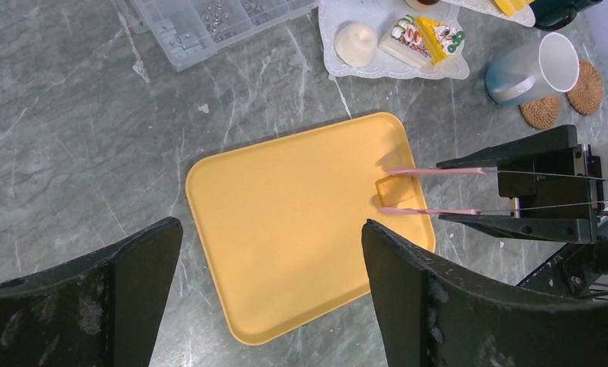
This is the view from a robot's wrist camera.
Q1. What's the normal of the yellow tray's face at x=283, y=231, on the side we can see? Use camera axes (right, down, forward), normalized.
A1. x=0.39, y=-0.07, z=-0.92

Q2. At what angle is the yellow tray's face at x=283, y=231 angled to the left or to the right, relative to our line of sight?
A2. Right by 20°.

